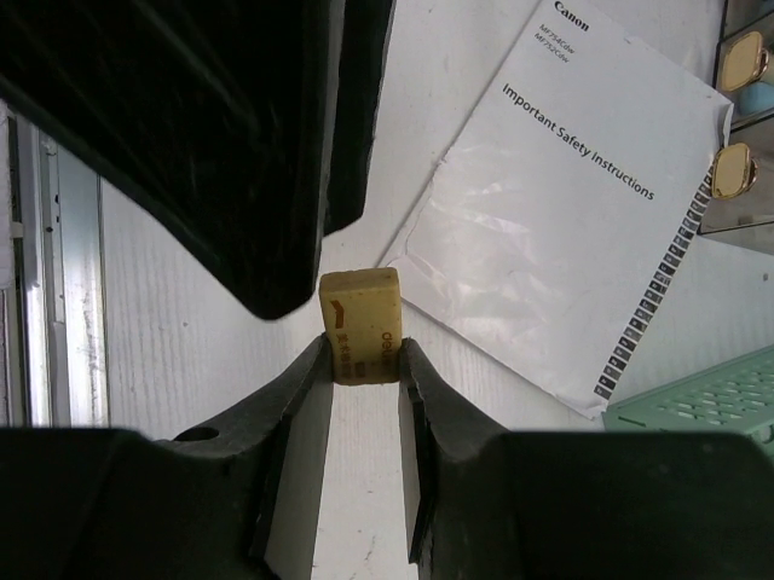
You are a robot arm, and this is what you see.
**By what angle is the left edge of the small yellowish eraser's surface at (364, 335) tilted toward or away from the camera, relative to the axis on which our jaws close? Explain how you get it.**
Normal (right, down, forward): x=0.03, y=0.50, z=-0.86
Line between the fingertips: x=1.00, y=0.01, z=0.00
Result: toward the camera by 2°

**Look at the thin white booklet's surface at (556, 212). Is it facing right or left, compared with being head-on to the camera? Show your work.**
Normal (right, down, forward): x=0.17, y=-0.08, z=-0.98
Result: right

